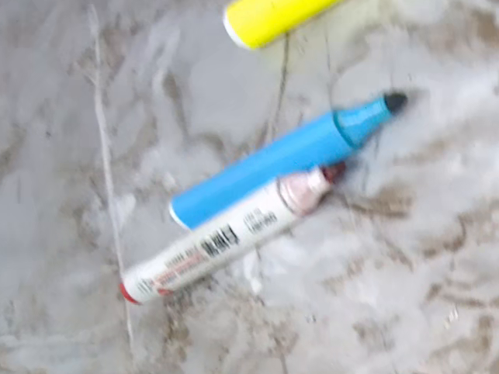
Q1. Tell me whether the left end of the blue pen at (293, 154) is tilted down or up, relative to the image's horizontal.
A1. down

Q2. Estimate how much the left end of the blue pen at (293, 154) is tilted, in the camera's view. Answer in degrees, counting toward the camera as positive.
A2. -38

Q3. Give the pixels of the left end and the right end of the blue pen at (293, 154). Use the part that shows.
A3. (171, 215) and (406, 97)

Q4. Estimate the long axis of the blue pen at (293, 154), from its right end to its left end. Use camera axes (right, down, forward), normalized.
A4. x=-0.66, y=0.36, z=0.66

